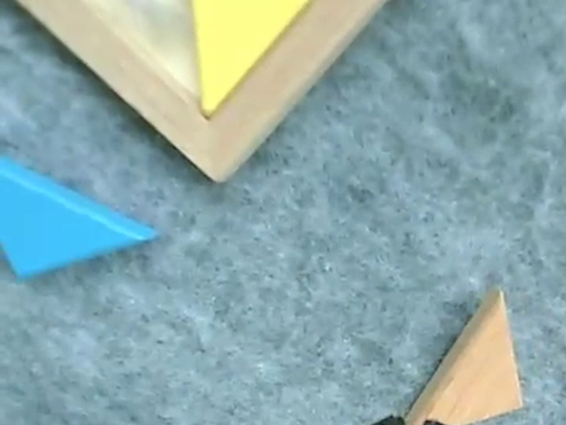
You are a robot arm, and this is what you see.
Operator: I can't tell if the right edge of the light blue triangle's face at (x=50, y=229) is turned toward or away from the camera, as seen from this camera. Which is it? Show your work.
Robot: Normal (right, down, forward): x=-0.20, y=0.15, z=-0.97
Result: Toward.
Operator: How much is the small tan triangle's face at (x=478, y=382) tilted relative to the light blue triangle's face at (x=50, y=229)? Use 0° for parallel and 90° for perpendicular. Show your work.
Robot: Normal (right, down, forward): x=-0.15, y=0.10, z=-0.98
Other normal: x=-0.20, y=0.15, z=-0.97
Result: 4 deg.
